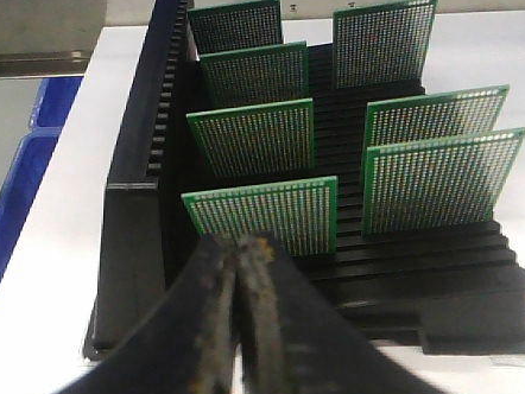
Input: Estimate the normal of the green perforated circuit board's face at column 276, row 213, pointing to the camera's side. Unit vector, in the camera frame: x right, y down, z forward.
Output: [0.14, 0.85, -0.51]
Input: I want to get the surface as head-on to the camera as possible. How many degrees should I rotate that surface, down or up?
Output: turn it 61 degrees up
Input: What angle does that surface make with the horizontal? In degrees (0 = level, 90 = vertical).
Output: 72 degrees
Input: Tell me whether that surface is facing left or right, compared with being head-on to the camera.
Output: right
